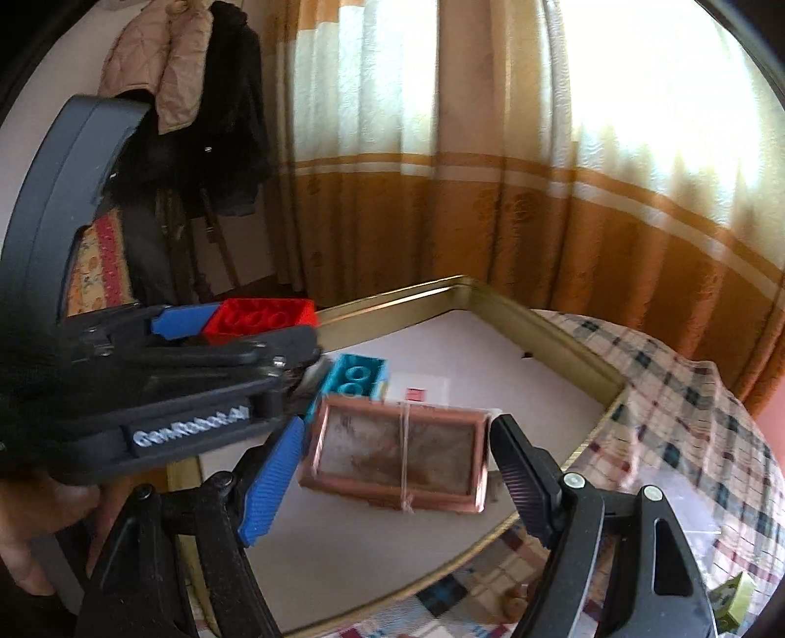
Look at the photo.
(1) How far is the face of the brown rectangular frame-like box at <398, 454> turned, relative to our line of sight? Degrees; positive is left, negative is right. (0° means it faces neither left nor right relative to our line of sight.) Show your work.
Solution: Normal (right, down, forward): [-0.08, -0.59, -0.80]
Result: 4
